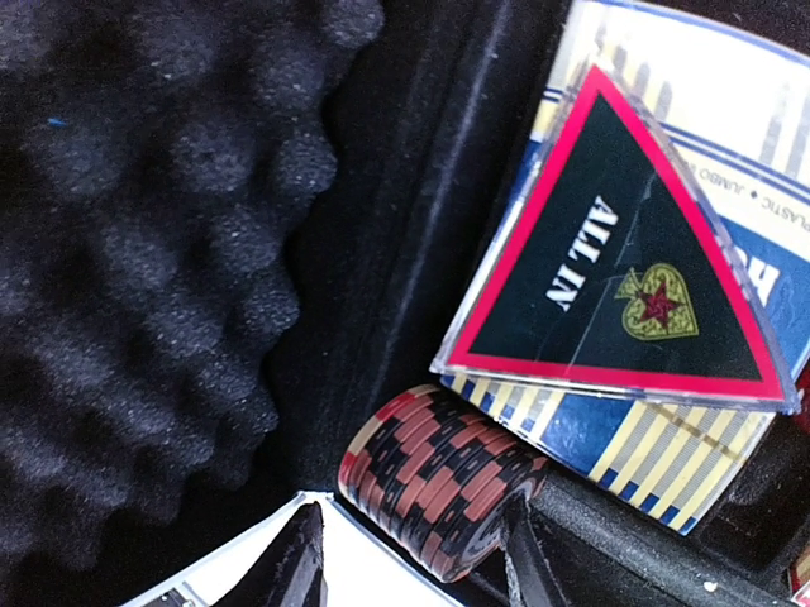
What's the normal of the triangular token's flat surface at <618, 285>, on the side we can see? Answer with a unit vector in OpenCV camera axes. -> (-0.60, 0.11, -0.80)
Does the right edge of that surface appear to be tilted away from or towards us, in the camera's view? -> Towards us
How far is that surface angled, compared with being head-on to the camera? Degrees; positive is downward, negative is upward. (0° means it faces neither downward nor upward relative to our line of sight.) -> 4
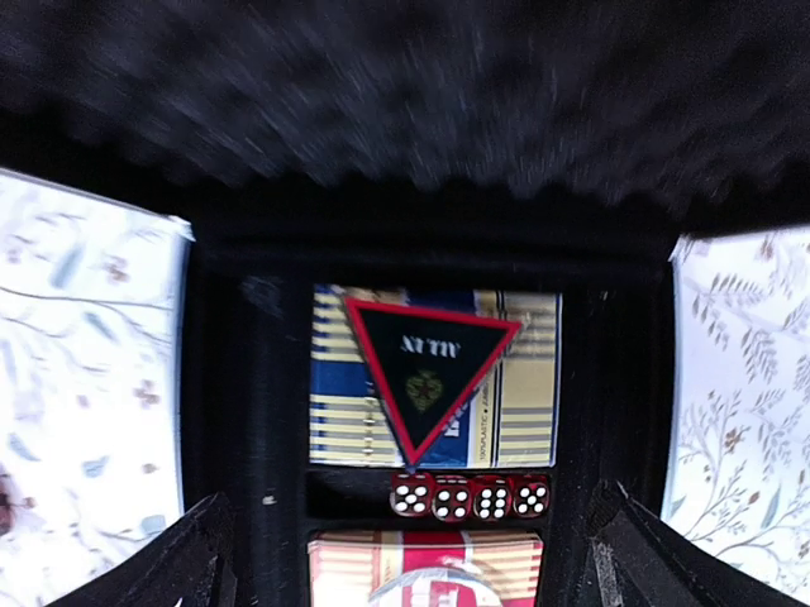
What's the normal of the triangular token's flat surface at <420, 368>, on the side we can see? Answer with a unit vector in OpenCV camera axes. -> (0.03, -0.10, -0.99)
